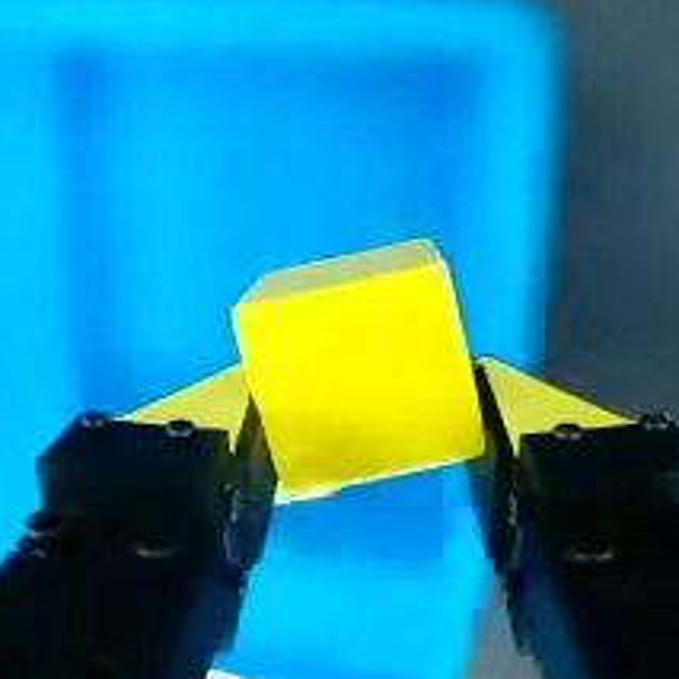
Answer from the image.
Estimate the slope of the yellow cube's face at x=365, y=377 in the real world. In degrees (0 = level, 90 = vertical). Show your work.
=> Normal (right, down, forward): (0.00, 0.24, -0.97)
Up: (-0.20, 0.42, -0.89)
Result: 16 deg
